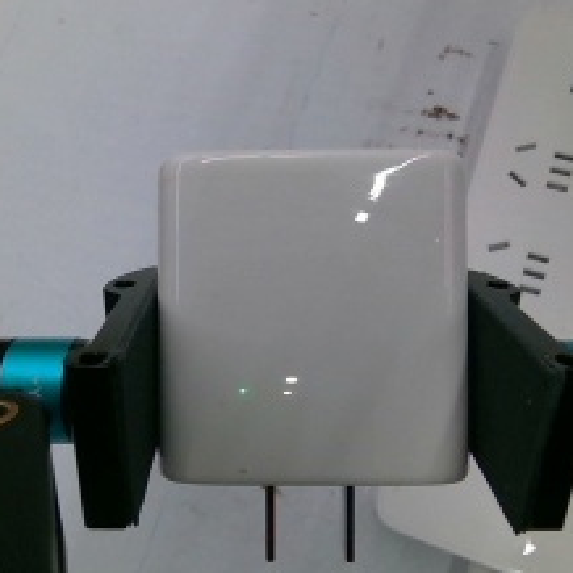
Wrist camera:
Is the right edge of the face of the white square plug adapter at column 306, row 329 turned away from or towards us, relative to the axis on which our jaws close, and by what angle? towards by 3°
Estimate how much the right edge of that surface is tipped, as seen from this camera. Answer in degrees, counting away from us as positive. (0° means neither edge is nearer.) 2
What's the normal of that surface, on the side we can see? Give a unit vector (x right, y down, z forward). [0.00, -0.02, -1.00]
